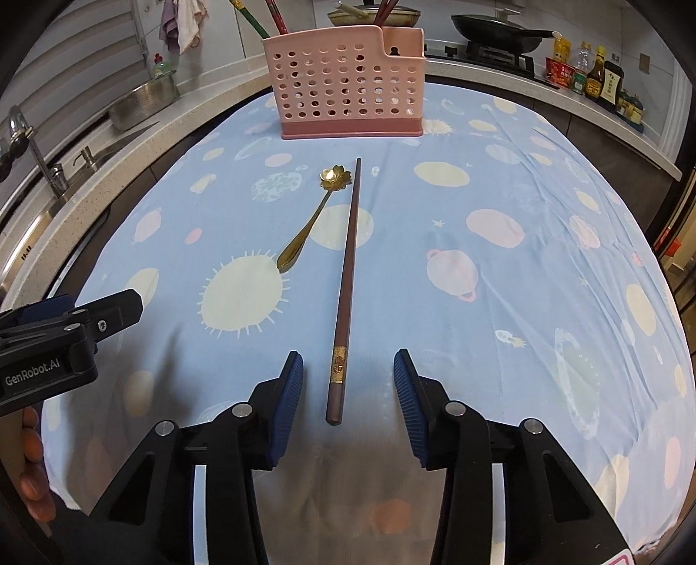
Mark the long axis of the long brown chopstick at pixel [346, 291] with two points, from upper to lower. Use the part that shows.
[359, 157] and [333, 425]
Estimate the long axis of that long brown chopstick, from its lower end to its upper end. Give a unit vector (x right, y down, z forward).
x=0.07, y=-0.80, z=0.60
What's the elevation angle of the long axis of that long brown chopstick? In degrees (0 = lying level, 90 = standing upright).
1°.
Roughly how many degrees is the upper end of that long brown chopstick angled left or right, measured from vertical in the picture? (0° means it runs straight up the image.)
5° right.
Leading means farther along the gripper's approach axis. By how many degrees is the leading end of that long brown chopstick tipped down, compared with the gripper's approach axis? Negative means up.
-40
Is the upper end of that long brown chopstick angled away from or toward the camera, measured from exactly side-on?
Away.
